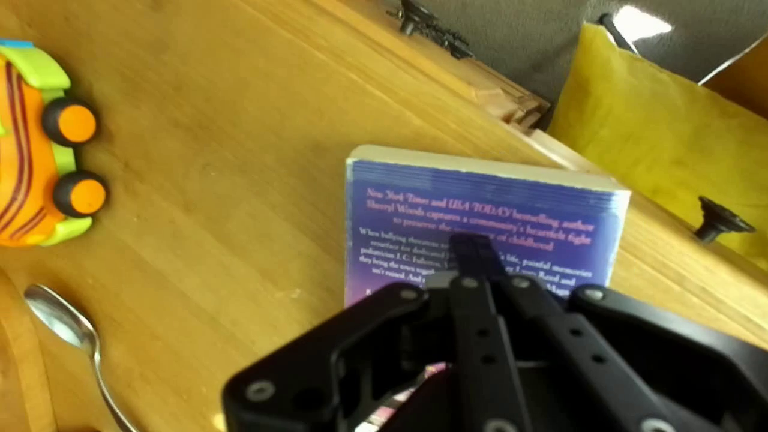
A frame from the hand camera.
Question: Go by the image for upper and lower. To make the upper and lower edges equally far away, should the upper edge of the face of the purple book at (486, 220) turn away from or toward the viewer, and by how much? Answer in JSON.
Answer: {"turn": "away", "degrees": 18}

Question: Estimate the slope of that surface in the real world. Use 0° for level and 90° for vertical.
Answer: 5 degrees

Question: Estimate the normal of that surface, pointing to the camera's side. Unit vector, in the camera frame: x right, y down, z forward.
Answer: (-0.29, 0.30, -0.91)

